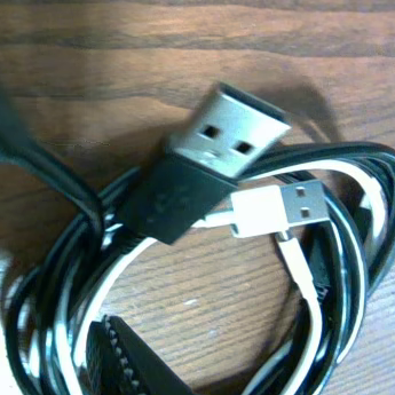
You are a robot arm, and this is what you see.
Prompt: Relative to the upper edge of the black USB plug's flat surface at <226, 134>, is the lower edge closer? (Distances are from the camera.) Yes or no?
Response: no

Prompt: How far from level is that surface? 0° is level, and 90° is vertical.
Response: 42°

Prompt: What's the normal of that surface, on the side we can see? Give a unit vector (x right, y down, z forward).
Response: [-0.04, 0.54, -0.84]

